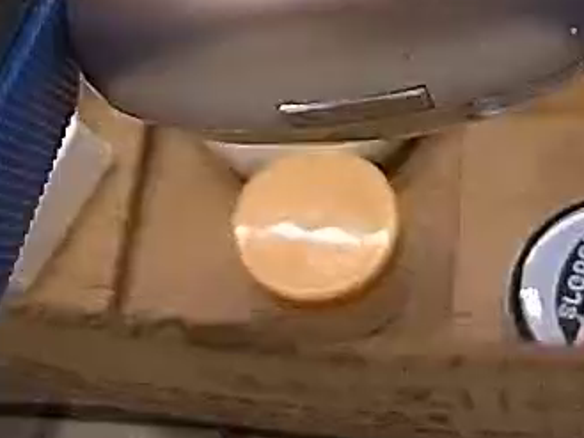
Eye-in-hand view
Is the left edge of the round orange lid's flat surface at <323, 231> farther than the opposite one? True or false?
true
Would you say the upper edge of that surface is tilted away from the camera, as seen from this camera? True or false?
true
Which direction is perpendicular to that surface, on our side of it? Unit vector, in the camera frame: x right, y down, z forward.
(-0.17, -0.28, -0.95)
